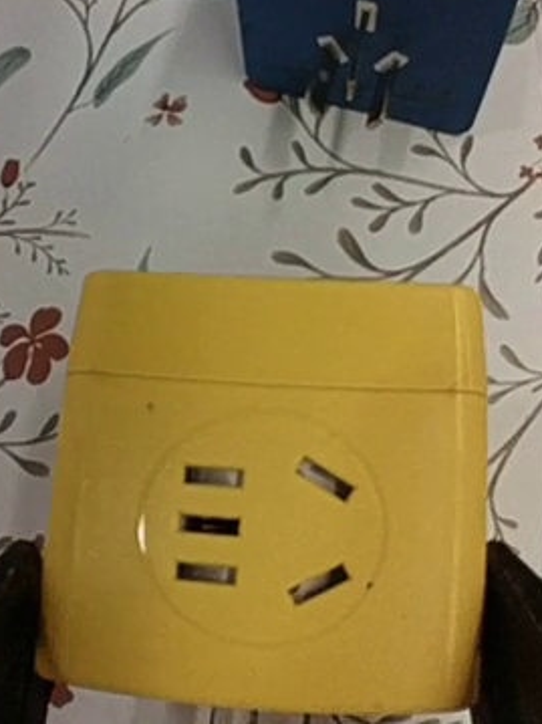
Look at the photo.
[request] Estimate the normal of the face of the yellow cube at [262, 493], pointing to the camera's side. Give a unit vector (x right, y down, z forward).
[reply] (-0.04, -0.23, -0.97)
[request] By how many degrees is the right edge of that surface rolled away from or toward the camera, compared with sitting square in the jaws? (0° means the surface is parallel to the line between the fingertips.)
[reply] Toward by 4°
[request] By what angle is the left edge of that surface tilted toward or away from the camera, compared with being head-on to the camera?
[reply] Away by 3°
